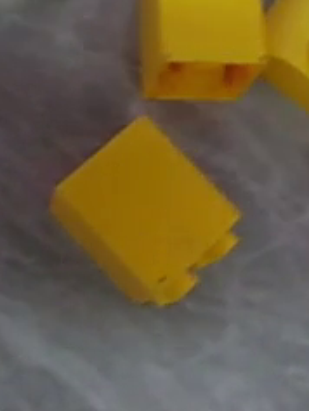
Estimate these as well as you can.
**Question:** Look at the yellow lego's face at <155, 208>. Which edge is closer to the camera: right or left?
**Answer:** left

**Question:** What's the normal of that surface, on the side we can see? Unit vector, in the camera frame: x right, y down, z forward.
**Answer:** (0.19, -0.18, -0.97)

